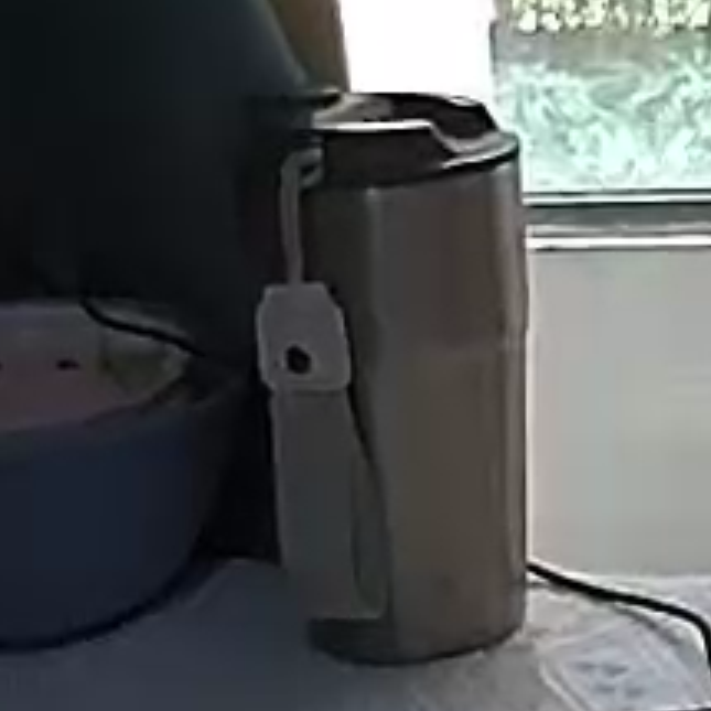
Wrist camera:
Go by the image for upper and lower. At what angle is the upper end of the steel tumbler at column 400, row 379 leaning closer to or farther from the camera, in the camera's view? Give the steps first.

Ends: upper column 404, row 93; lower column 403, row 666
Axis, lower to upper (right, down, forward): [-0.01, -0.97, -0.22]
Result: 14° closer to the camera

